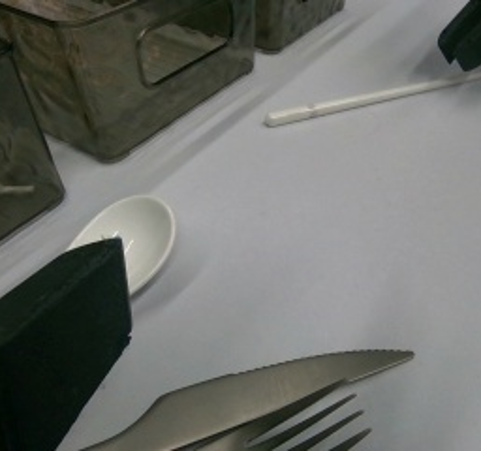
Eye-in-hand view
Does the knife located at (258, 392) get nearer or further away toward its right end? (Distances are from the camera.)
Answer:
Further away.
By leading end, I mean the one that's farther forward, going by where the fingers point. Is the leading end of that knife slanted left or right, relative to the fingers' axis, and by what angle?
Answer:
71 degrees right.
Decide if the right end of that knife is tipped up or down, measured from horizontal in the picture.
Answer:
Up.
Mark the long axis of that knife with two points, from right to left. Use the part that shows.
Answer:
(410, 346) and (85, 445)
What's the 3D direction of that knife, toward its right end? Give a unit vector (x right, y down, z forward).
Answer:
[0.97, -0.18, 0.17]
